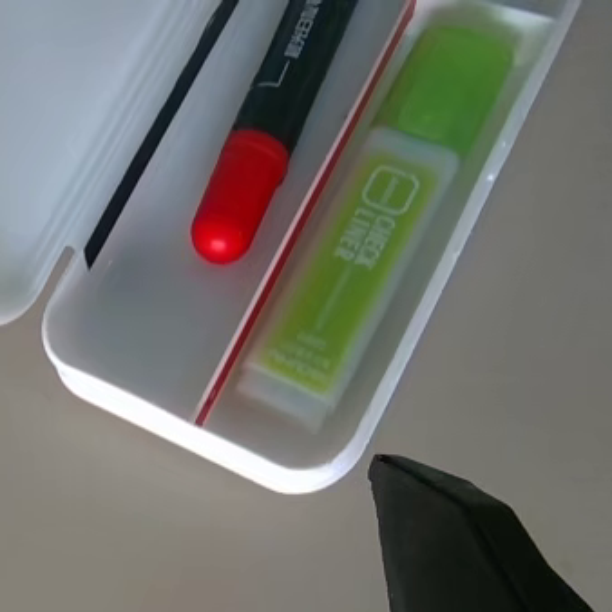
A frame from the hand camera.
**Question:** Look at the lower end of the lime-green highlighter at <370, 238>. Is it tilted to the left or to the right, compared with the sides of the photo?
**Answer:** left

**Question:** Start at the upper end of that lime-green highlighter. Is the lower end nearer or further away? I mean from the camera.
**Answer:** nearer

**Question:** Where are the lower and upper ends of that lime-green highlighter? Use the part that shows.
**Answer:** <283, 413> and <477, 24>

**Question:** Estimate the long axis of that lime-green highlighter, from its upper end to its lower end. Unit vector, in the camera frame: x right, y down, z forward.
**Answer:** [-0.40, 0.84, -0.36]

